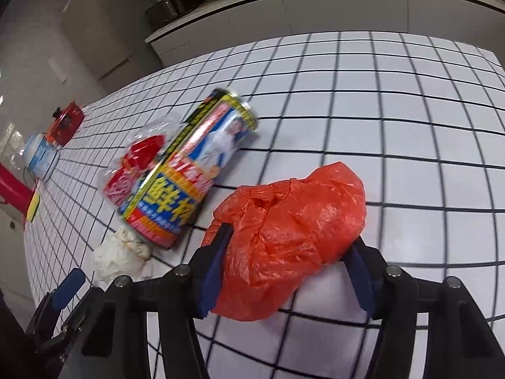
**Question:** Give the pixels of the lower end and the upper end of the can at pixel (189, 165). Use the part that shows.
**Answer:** (144, 237) and (241, 97)

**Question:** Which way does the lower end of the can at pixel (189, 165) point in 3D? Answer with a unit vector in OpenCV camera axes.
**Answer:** x=-0.53, y=0.83, z=-0.16

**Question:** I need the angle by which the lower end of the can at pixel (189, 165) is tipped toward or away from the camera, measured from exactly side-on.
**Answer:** 6° toward the camera

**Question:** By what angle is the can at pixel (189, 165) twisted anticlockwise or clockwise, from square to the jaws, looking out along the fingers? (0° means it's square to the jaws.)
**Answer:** 35° clockwise

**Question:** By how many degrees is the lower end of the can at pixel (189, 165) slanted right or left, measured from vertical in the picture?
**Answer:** 35° left

